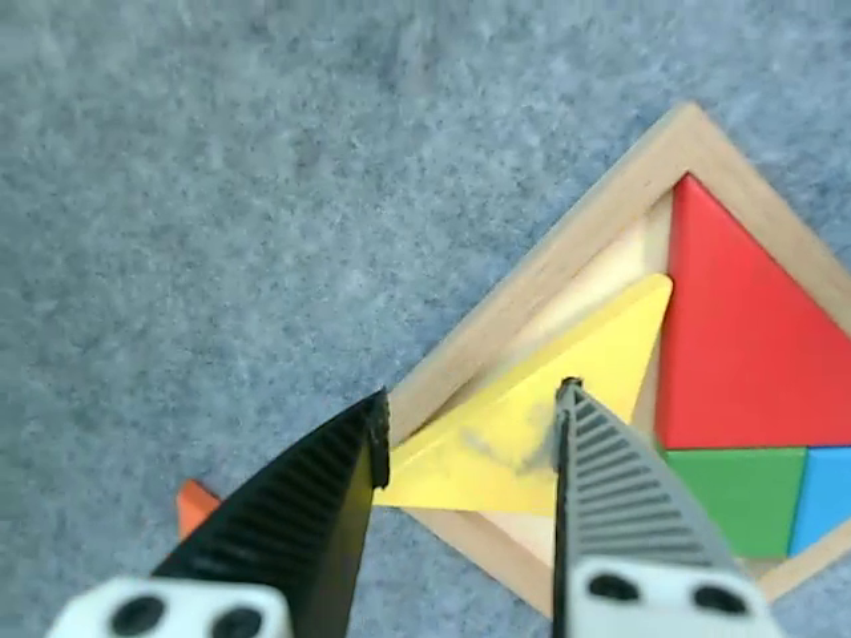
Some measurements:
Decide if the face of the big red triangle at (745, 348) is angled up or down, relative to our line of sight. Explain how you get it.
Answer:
Normal (right, down, forward): (-0.07, 0.36, -0.93)
Result: Down.
